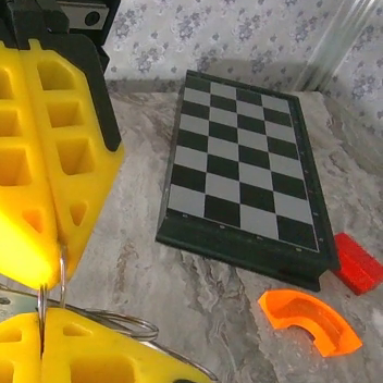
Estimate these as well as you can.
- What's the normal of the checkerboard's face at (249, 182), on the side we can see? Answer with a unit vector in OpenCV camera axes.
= x=0.32, y=-0.71, z=-0.63
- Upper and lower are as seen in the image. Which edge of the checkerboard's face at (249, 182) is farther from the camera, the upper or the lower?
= the upper edge
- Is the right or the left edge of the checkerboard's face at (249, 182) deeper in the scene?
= the right edge
